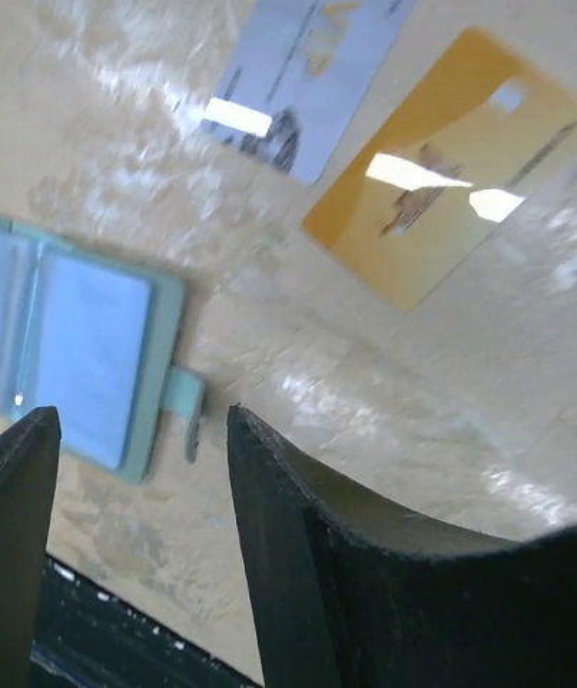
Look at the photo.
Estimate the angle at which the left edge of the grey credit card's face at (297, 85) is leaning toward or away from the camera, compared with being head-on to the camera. 12 degrees away
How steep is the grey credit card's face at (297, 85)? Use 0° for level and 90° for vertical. 0 degrees
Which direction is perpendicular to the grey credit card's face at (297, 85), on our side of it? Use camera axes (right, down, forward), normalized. (-0.20, 0.19, -0.96)
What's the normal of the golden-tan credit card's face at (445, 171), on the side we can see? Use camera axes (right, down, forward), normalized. (-0.20, 0.19, -0.96)
